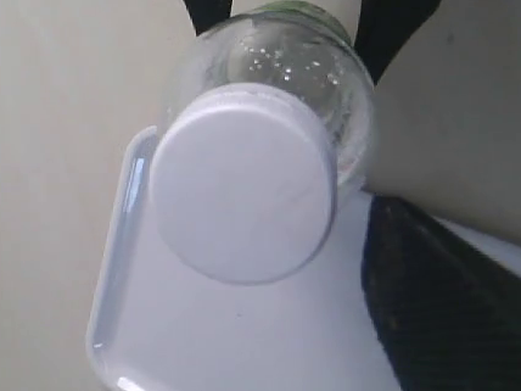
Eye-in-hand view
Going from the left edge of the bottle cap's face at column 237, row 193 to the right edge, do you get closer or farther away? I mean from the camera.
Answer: Closer.
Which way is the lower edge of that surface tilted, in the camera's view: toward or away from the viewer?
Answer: Away.
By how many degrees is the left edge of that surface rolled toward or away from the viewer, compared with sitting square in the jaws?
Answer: Away by 19°.
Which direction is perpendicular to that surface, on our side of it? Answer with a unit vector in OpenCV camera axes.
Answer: x=-0.19, y=0.26, z=-0.95
